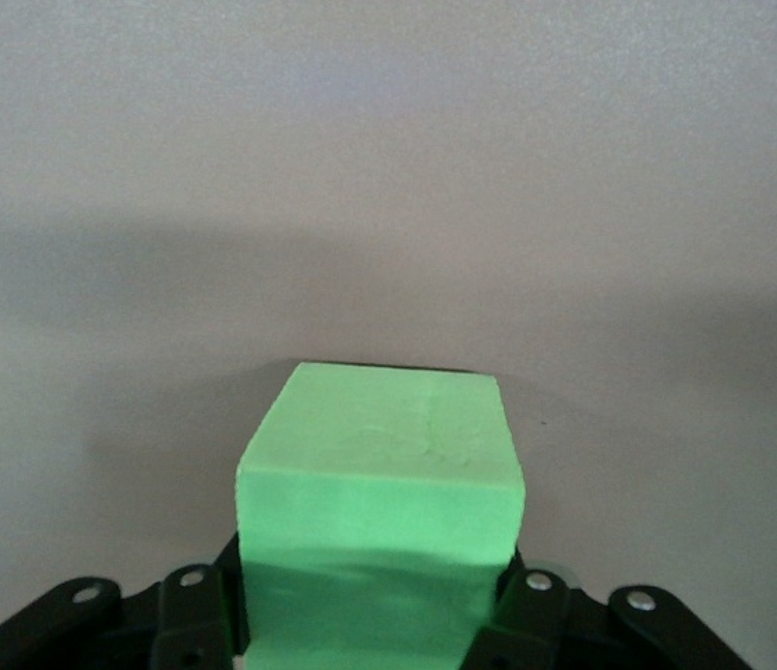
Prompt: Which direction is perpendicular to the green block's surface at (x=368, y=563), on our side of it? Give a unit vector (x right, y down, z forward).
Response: [-0.04, 0.33, -0.94]

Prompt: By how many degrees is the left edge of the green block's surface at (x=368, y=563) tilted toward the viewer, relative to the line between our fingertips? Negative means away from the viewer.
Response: 0

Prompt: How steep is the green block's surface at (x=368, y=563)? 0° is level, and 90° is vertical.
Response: 2°

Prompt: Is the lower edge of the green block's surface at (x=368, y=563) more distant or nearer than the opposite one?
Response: More distant

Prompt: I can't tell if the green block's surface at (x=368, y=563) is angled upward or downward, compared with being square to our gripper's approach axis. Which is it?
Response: Downward

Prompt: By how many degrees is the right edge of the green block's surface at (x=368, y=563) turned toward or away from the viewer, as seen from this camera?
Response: Toward the viewer by 5°

